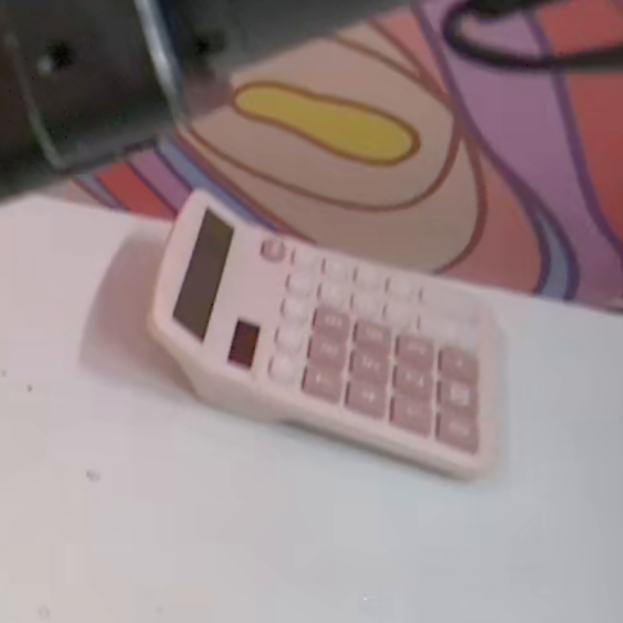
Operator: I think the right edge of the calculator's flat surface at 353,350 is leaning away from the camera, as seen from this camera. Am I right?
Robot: Yes
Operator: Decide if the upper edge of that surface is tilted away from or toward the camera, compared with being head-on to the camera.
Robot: Away from the camera
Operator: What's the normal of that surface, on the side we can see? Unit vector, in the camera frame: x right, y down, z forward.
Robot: x=0.38, y=-0.71, z=-0.59
